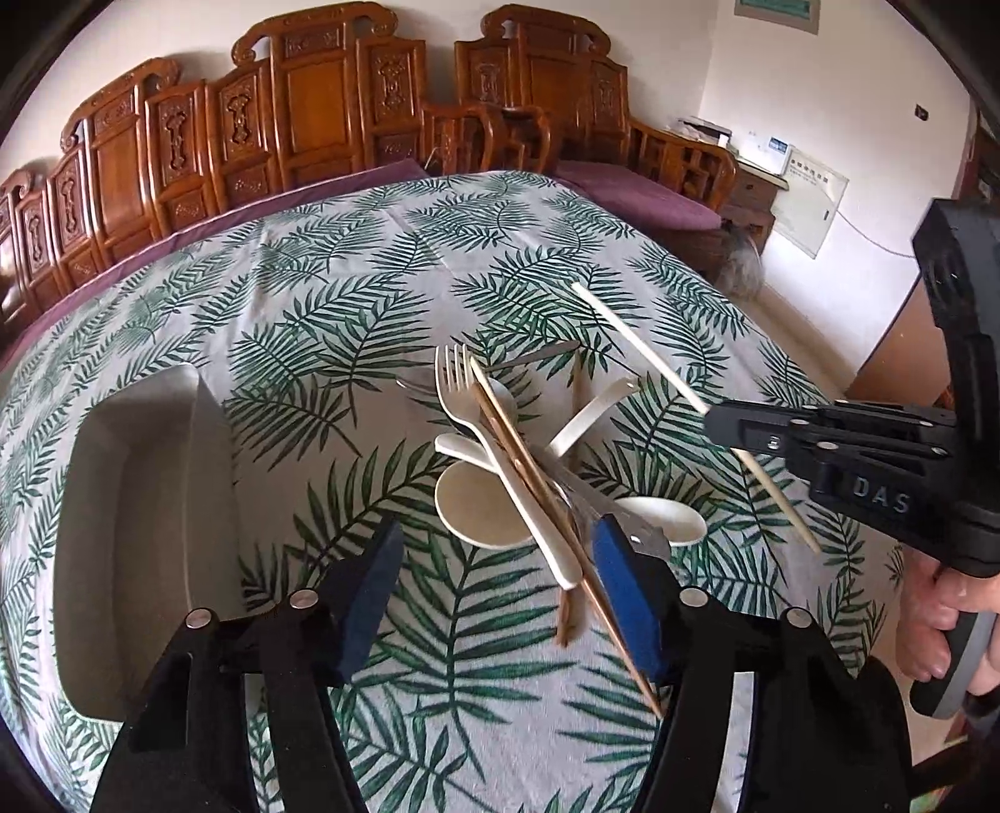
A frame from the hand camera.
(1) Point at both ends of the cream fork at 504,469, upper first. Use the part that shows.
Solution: 429,352 and 580,583
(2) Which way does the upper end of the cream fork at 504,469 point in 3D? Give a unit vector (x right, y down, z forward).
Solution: (-0.49, -0.68, 0.55)
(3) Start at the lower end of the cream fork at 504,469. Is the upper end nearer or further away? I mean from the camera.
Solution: Further away.
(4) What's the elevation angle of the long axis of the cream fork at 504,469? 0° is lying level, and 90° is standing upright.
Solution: 1°.
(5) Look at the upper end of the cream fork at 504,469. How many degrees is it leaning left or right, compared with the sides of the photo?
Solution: 33° left.
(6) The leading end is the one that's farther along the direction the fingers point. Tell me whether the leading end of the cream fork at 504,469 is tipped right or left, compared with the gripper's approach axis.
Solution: Left.
